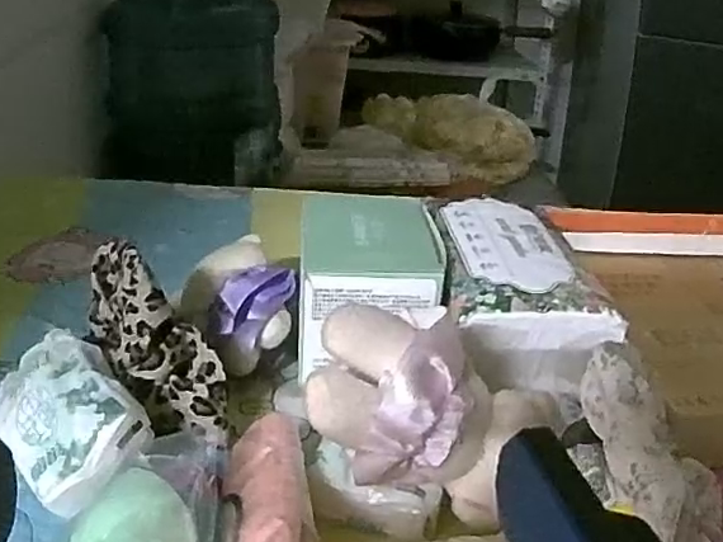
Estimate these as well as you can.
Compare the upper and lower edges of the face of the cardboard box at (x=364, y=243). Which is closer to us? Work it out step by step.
Normal (right, down, forward): [0.03, -0.88, -0.48]
Result: lower

